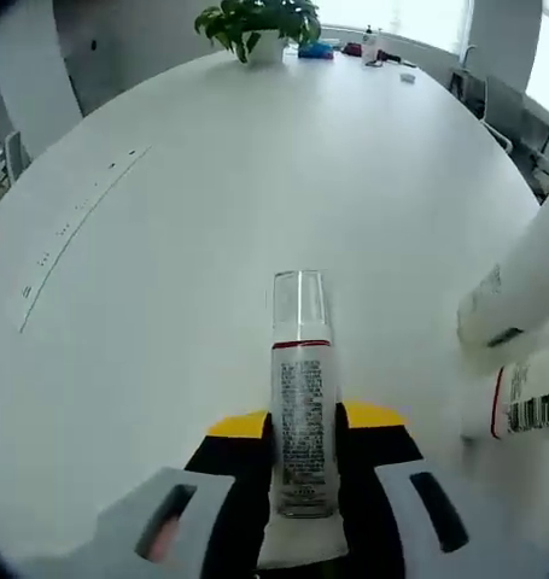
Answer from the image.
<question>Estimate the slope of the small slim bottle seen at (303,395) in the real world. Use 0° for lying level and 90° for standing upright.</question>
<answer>1°.</answer>
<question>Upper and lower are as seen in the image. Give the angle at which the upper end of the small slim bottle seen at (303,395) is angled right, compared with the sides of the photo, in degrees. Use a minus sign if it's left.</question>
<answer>0</answer>
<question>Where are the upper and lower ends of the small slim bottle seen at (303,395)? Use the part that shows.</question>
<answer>(301,270) and (302,517)</answer>
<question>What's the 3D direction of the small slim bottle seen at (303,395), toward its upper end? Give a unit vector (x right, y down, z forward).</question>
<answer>x=0.03, y=-0.88, z=0.48</answer>
